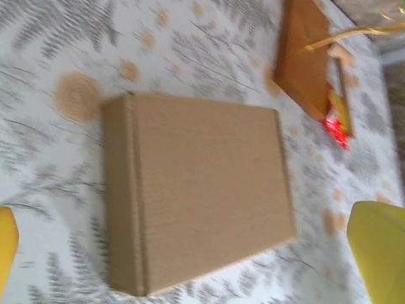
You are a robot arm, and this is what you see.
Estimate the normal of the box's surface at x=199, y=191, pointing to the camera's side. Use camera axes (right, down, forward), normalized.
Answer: [0.71, -0.13, -0.69]
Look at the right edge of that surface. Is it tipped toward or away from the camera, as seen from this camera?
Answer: Away.
